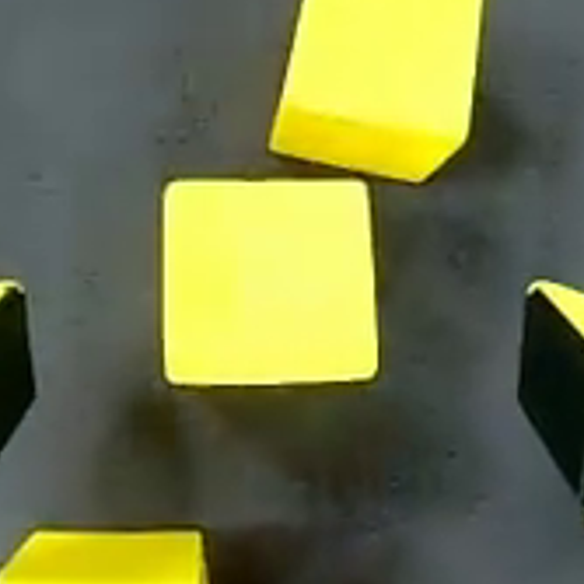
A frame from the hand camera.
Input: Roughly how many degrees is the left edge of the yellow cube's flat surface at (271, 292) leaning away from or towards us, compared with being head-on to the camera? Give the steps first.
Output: Normal (right, down, forward): [0.10, -0.06, -0.99]
Result: towards by 4°
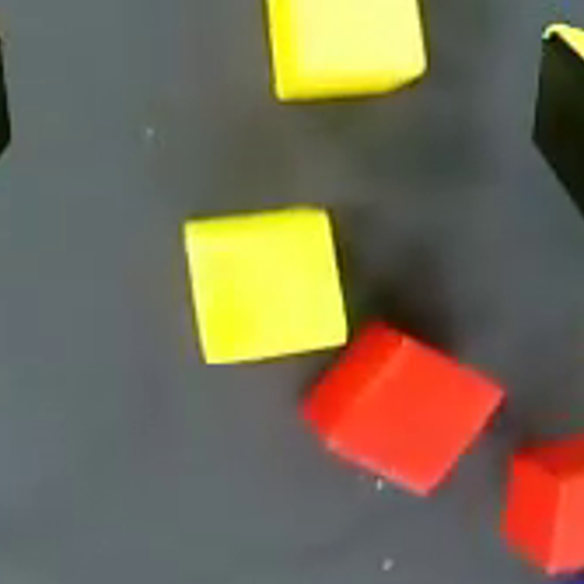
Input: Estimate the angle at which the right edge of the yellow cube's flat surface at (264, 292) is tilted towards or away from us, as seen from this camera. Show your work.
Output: Normal (right, down, forward): [0.17, 0.15, -0.97]
Result: away by 8°
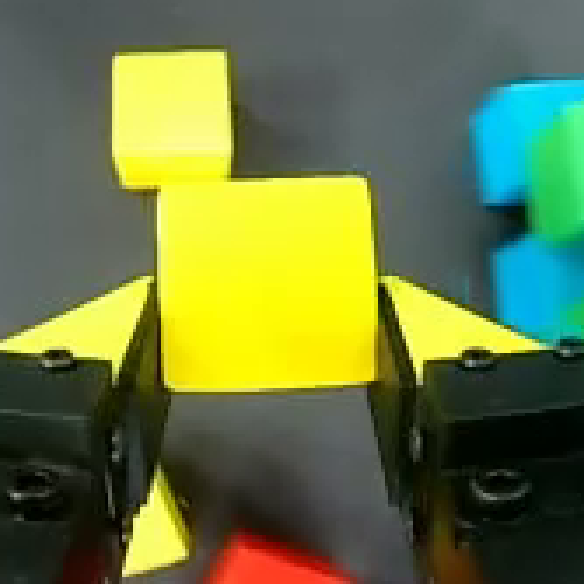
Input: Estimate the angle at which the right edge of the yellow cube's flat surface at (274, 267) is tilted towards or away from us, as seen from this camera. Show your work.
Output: Normal (right, down, forward): [0.06, -0.27, -0.96]
Result: away by 2°
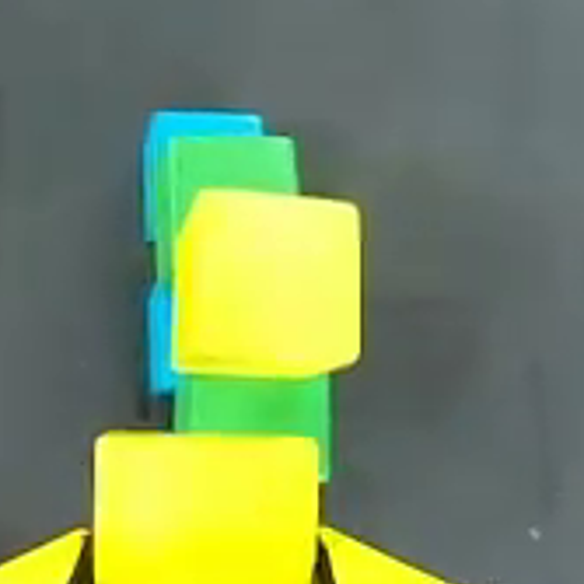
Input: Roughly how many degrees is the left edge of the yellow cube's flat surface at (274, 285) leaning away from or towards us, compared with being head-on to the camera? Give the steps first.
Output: Normal (right, down, forward): [0.23, -0.17, -0.96]
Result: towards by 12°
